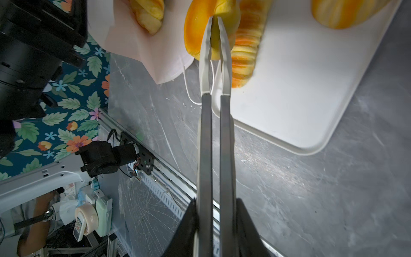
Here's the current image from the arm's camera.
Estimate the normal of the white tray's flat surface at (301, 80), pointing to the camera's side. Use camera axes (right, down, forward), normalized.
[-0.59, 0.13, -0.79]
